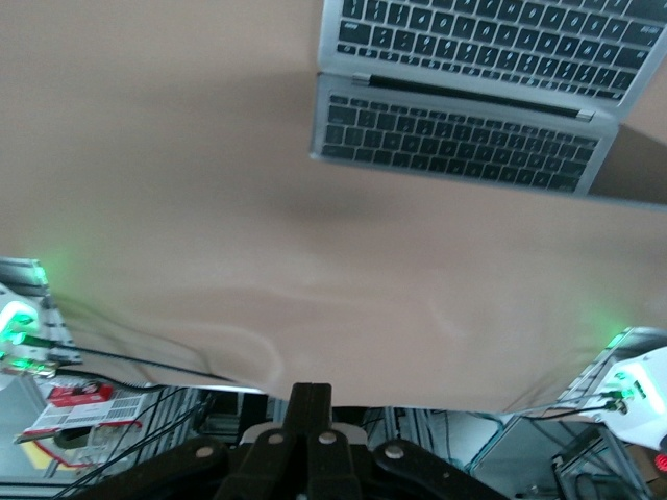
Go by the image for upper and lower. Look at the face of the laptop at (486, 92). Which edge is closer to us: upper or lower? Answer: Upper.
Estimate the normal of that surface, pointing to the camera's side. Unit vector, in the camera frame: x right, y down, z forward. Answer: [0.01, 0.63, -0.77]
